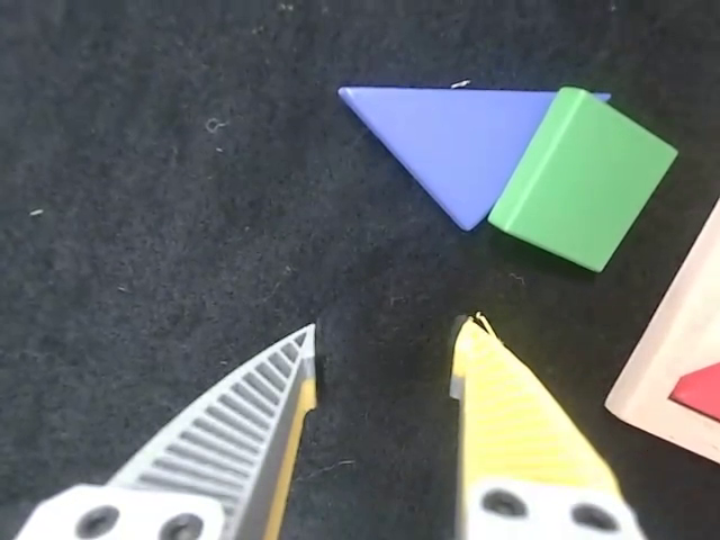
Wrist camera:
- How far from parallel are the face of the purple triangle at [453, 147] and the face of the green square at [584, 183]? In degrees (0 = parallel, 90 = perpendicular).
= 9°
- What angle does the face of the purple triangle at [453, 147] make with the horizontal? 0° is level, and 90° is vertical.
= 3°
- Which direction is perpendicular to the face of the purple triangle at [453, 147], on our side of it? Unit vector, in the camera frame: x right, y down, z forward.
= x=-0.03, y=0.24, z=-0.97
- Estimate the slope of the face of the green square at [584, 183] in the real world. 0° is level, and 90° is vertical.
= 7°
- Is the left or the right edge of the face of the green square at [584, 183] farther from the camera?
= Right
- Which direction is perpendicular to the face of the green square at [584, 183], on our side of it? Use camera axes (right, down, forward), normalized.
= x=0.12, y=0.30, z=-0.95
